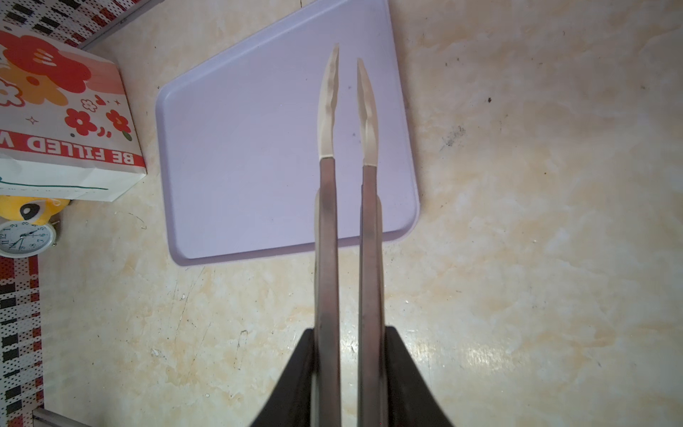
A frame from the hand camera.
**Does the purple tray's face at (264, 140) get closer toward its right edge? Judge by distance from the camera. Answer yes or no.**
yes

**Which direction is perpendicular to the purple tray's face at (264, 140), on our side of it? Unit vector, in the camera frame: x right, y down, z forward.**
(-0.38, 0.02, -0.92)

